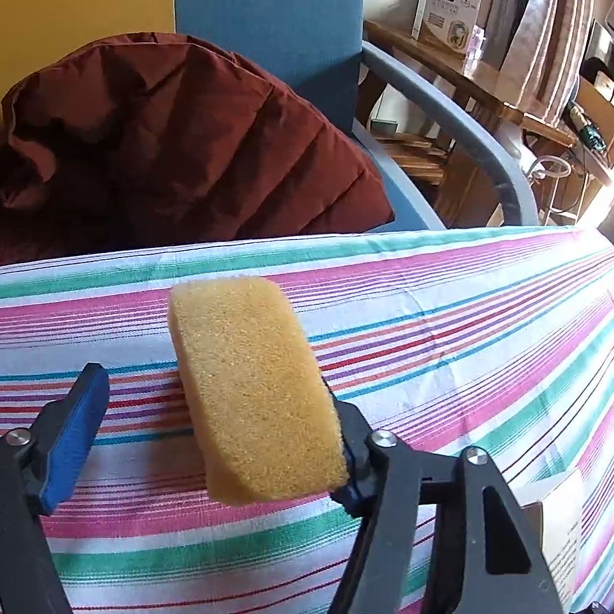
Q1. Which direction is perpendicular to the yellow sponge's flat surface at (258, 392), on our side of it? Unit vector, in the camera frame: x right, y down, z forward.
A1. x=0.23, y=-0.57, z=-0.79

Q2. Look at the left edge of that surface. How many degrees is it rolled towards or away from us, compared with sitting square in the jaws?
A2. 2 degrees away

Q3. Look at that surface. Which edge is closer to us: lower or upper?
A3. lower

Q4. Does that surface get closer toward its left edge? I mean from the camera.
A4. yes

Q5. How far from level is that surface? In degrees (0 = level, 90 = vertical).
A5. 3 degrees

